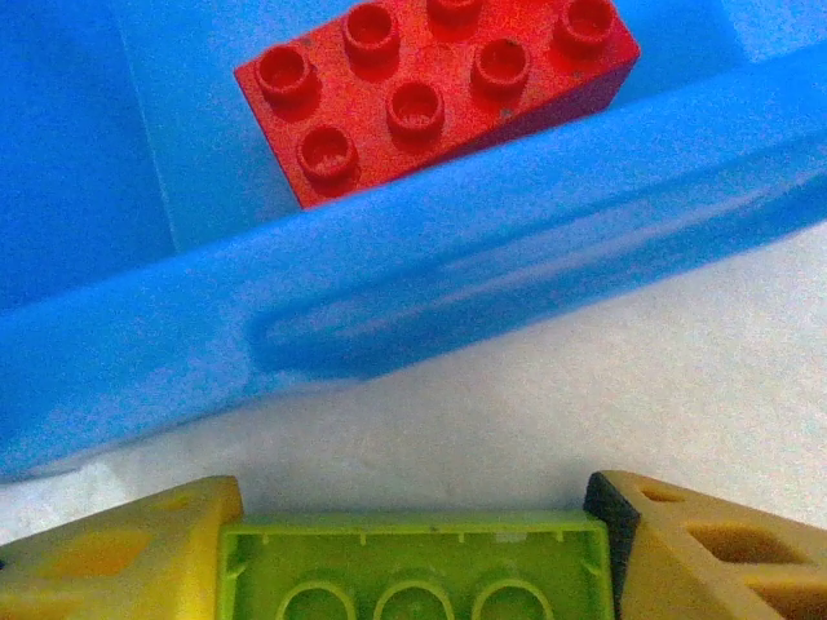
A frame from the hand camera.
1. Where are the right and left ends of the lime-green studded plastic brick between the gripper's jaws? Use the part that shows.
610,558 and 217,566
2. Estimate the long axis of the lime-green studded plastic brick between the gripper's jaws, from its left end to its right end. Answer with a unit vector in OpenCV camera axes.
x=1.00, y=-0.03, z=-0.01
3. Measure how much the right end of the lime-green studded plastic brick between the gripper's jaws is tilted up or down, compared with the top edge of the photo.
1 deg up
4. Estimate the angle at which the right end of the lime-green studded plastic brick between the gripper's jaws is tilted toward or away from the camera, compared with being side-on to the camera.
1 deg toward
